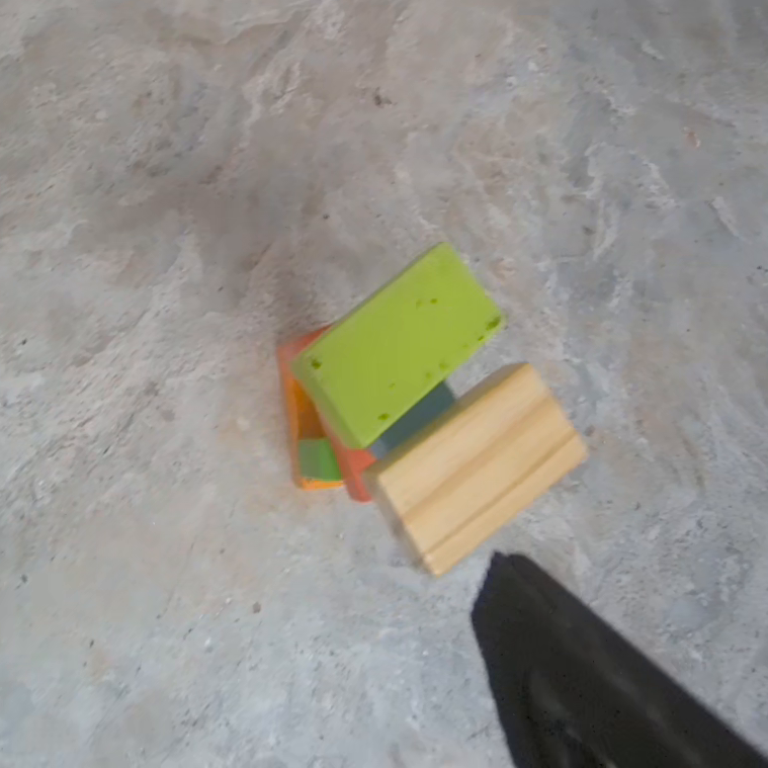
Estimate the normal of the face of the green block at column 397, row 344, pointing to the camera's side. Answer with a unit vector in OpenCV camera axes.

x=0.38, y=-0.09, z=-0.92

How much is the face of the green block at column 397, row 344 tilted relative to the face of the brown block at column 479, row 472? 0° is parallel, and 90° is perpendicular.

1°

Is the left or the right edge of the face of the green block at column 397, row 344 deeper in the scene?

right

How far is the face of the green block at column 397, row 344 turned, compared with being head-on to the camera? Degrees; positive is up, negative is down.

9

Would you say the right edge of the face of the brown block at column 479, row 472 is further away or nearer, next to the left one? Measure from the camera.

further away

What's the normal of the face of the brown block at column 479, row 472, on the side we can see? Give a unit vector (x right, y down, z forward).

x=0.39, y=-0.08, z=-0.92

